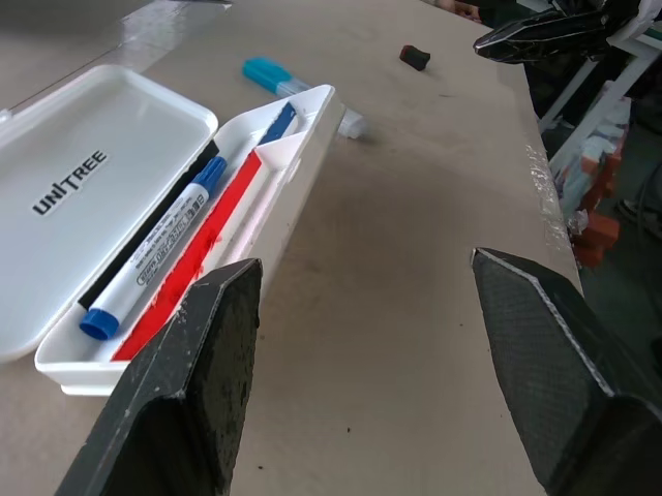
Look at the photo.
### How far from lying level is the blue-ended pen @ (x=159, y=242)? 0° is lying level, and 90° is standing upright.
6 deg.

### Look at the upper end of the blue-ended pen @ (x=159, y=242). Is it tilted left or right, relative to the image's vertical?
Right.

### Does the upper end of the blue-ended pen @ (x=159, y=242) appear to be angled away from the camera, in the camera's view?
Yep.

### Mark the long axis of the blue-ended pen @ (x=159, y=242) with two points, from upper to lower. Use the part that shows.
(x=222, y=158) and (x=90, y=336)

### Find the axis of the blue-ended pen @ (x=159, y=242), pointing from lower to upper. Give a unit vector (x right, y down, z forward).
[0.29, -0.74, 0.61]

